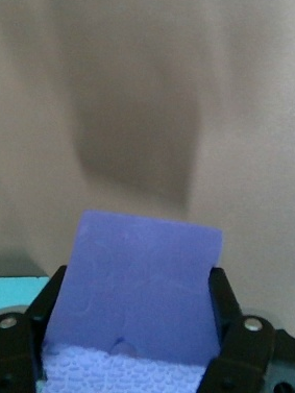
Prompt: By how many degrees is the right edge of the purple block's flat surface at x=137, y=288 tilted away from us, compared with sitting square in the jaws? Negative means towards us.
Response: 9

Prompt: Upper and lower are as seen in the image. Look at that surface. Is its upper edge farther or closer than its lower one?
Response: farther

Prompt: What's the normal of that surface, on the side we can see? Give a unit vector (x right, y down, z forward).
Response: (0.12, -0.75, -0.65)

